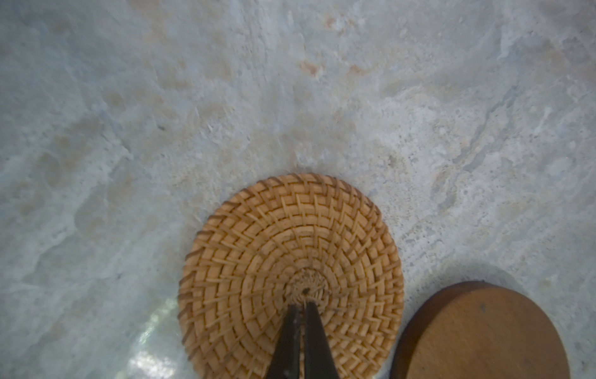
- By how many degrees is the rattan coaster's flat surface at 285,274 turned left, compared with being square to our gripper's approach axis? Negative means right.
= -12
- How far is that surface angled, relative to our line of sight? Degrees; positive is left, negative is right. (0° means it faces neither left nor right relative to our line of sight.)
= -8
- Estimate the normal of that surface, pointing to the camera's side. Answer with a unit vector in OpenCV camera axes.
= (0.18, -0.06, -0.98)
